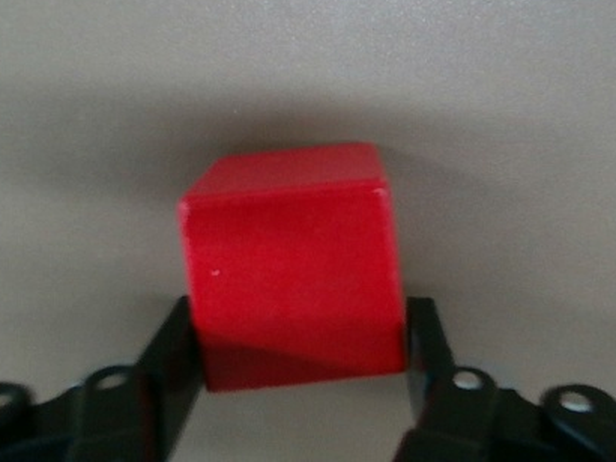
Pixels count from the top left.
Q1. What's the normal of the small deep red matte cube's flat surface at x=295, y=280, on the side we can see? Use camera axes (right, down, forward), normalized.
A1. [-0.05, 0.30, -0.95]

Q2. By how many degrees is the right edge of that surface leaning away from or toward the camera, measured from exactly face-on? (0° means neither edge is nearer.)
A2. toward by 4°

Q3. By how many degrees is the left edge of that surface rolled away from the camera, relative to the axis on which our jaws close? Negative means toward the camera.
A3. -1

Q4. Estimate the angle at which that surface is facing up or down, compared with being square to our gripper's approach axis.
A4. down by 1°

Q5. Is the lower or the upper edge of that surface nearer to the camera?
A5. upper

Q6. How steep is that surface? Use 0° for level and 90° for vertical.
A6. 2°

